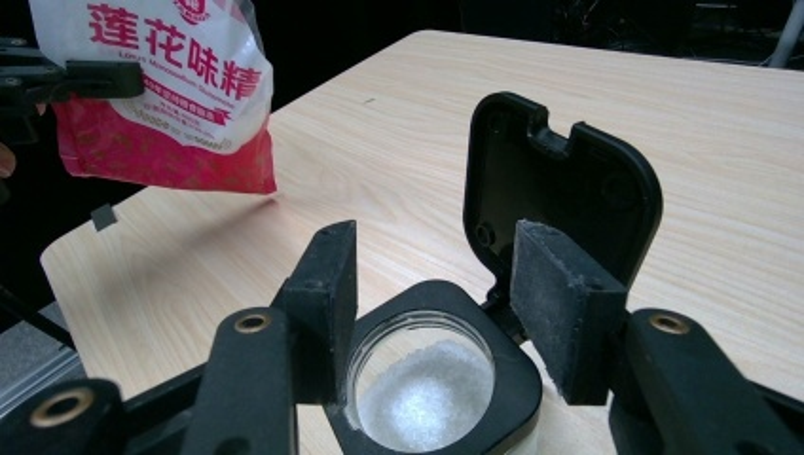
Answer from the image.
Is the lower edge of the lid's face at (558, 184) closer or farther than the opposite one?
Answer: Farther
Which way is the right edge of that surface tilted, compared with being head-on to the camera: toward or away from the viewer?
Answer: Toward the viewer
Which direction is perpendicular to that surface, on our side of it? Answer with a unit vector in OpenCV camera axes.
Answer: (-0.87, 0.35, -0.33)
